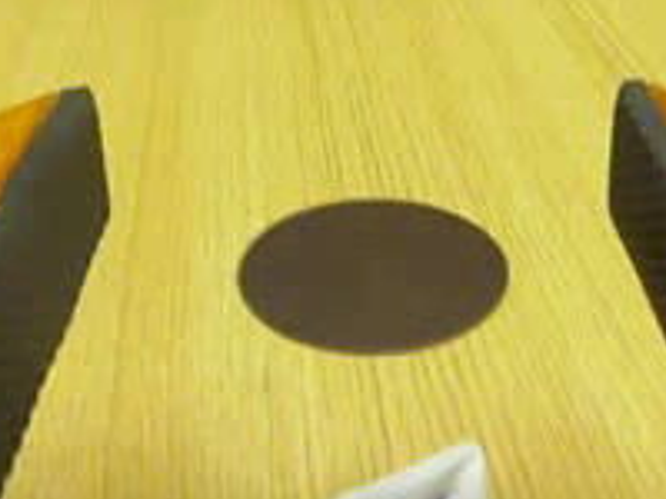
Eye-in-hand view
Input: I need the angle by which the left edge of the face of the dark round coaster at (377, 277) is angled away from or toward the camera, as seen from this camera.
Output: Toward by 1 degree.
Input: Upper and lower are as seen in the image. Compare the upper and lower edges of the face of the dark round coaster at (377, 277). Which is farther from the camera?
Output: Upper.
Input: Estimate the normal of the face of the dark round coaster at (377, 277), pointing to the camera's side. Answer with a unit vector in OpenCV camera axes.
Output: [0.00, -0.66, -0.75]
